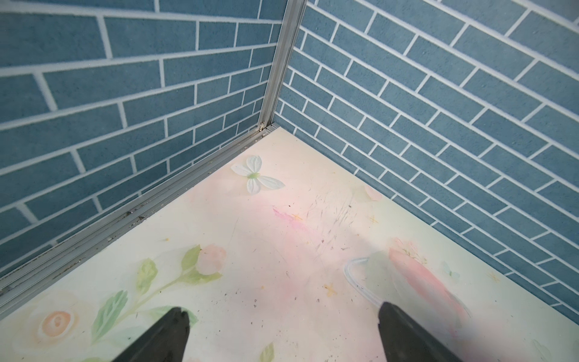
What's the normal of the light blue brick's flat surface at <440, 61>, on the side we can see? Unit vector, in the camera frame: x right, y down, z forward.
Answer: x=-0.46, y=0.49, z=-0.74
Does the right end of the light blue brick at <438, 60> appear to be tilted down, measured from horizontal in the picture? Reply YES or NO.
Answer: YES
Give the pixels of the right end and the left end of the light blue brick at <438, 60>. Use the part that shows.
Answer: <466, 76> and <412, 45>
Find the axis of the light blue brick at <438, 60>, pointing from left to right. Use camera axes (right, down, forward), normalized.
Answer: x=0.82, y=0.56, z=-0.13
